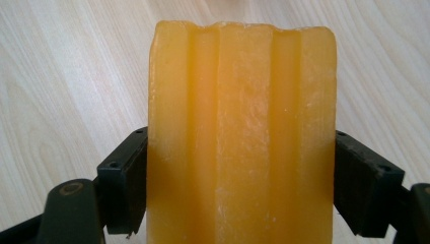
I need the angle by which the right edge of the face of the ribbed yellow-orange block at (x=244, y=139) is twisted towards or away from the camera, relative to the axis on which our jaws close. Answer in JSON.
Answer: {"direction": "towards", "degrees": 1}
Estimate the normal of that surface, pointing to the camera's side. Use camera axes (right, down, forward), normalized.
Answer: x=-0.01, y=0.00, z=-1.00
